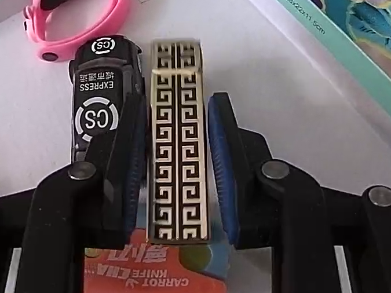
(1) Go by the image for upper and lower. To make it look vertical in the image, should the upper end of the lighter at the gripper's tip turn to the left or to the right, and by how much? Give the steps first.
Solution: Ends: upper (177, 39); lower (178, 245)
Result: 0 deg
